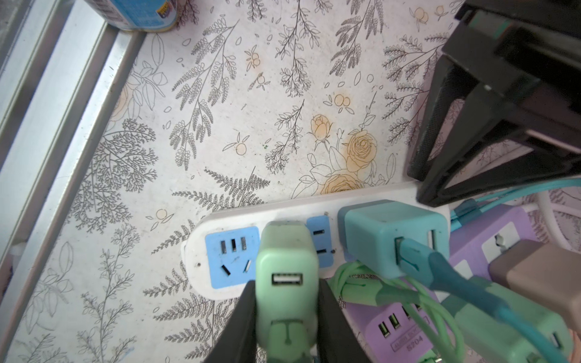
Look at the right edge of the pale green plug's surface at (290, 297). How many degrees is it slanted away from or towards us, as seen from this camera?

Away from us by 6°.

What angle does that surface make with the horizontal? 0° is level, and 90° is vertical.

9°.

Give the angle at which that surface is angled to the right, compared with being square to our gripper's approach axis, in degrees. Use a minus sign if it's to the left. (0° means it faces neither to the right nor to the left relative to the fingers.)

4

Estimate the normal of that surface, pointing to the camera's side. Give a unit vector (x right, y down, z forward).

[0.09, -0.08, -0.99]

